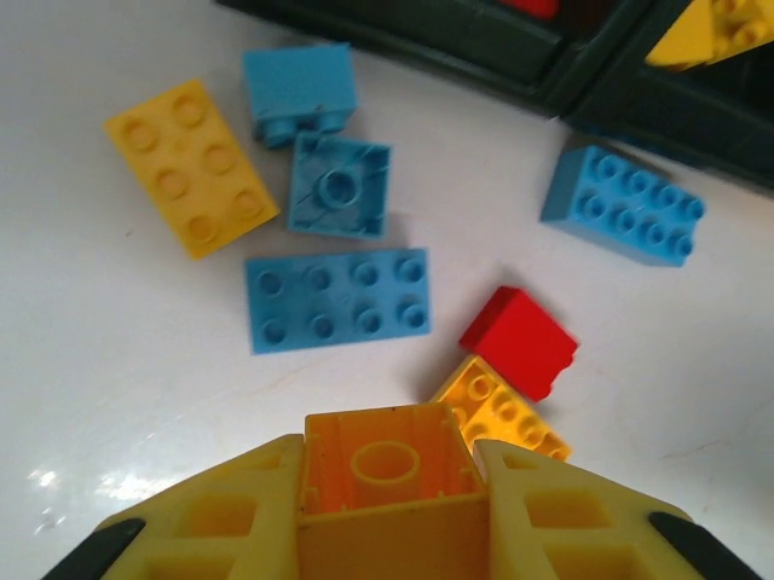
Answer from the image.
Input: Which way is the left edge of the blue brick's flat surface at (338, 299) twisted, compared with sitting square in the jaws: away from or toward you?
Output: toward me
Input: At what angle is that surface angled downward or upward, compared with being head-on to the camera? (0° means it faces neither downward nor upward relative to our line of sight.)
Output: downward by 5 deg
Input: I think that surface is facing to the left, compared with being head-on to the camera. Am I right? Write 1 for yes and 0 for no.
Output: 0
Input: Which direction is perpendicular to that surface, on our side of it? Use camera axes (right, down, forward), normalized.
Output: (0.28, 0.06, -0.96)
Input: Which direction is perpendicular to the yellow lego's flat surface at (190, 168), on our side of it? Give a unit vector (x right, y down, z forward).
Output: (0.29, 0.11, -0.95)
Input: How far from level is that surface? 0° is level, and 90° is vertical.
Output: 1 deg
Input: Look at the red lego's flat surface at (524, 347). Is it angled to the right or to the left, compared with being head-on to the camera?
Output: to the right
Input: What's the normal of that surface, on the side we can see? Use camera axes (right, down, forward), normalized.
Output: (0.28, 0.08, -0.96)
